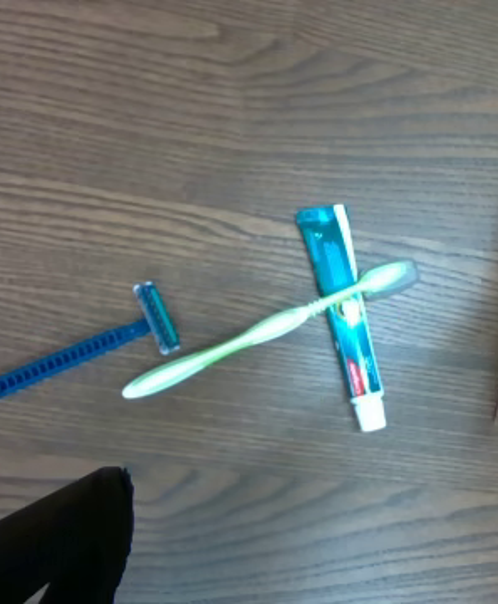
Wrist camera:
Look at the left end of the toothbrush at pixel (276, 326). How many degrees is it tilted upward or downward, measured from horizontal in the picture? 24 degrees downward
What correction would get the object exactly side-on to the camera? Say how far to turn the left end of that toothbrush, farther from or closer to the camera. turn it 5 degrees closer to the camera
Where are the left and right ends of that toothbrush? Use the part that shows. (123, 395) and (414, 264)
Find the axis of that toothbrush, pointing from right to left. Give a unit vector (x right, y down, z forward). (-0.90, 0.41, 0.11)
